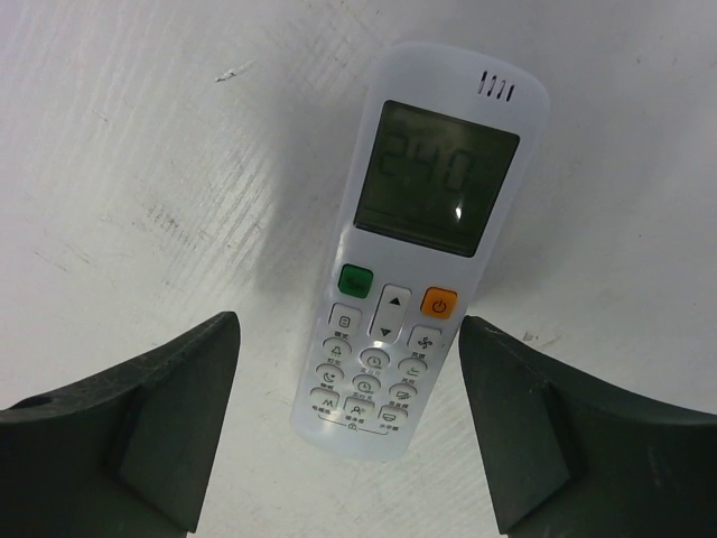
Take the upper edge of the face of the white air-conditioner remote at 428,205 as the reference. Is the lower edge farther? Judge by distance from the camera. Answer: yep
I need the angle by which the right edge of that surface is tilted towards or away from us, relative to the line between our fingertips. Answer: towards by 6 degrees
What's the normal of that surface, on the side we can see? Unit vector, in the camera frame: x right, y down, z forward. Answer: [-0.09, 0.41, -0.91]
